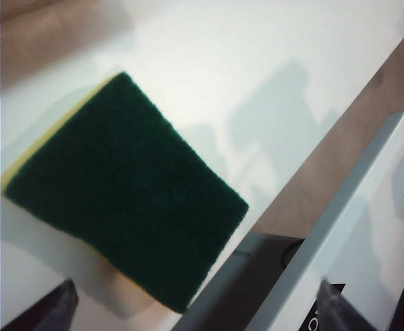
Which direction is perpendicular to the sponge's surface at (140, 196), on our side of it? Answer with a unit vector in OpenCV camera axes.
(0.57, -0.01, -0.82)
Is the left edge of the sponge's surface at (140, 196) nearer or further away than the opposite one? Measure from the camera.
Nearer.
